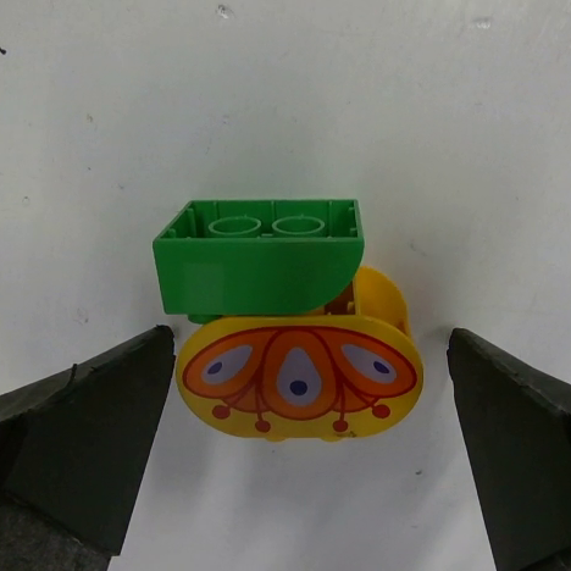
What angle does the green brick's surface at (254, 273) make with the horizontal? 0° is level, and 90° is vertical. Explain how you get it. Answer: Normal (right, down, forward): [-0.08, 0.43, -0.90]
Up: [-0.10, 0.44, -0.89]
Result: 1°.
